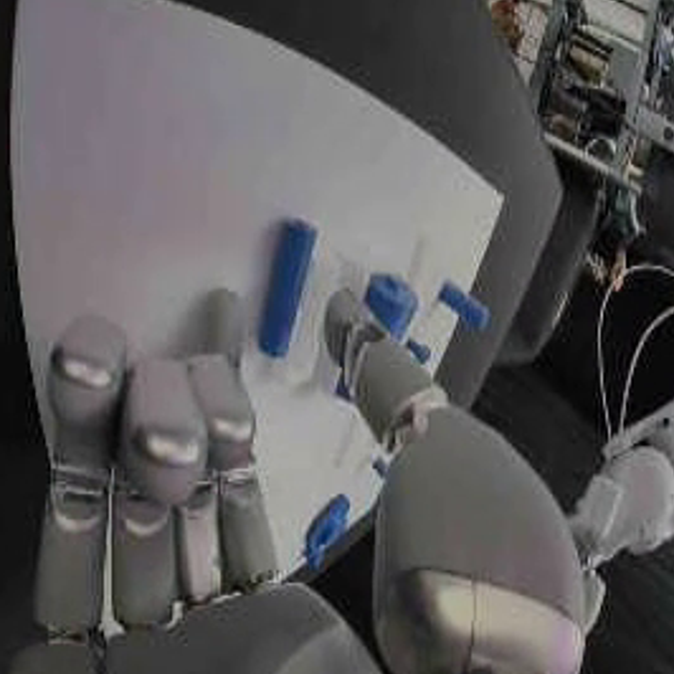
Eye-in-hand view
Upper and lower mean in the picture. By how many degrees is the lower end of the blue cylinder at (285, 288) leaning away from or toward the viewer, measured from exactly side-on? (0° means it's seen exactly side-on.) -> 21 degrees away from the viewer.
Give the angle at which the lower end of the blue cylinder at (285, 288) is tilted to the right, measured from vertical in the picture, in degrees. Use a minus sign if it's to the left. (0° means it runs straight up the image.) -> -13
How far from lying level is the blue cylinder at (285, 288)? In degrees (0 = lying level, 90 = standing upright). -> 1 degree.
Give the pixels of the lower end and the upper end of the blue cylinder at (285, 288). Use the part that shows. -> (270, 355) and (301, 220)
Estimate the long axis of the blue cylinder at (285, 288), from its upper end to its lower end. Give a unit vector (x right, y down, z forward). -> x=-0.33, y=0.85, z=0.41
